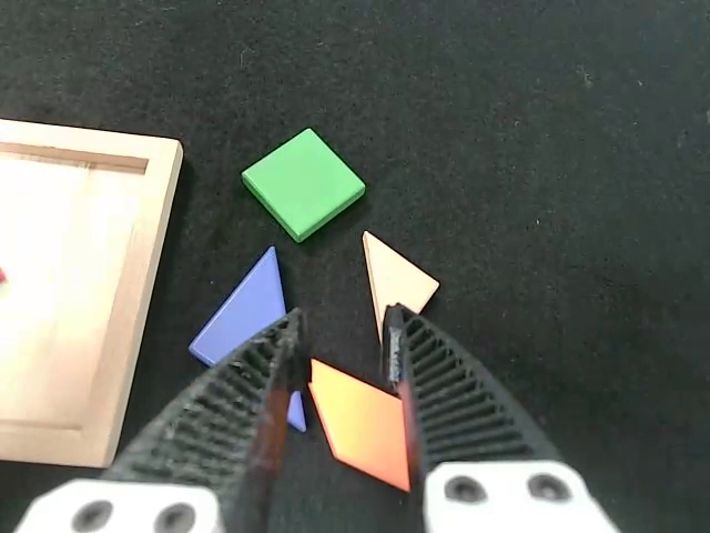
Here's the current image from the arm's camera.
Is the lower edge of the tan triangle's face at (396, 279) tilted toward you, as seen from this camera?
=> Yes.
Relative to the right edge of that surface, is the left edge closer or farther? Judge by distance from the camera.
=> Closer.
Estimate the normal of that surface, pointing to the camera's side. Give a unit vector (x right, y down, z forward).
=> [0.10, -0.32, -0.94]
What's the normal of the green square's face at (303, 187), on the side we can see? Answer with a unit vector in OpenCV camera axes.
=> [0.10, -0.35, -0.93]
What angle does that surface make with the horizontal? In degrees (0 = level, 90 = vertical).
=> 1 deg.
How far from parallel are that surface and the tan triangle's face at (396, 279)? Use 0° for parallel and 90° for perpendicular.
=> 2 deg.
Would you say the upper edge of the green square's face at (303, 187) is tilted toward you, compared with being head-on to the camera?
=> No.
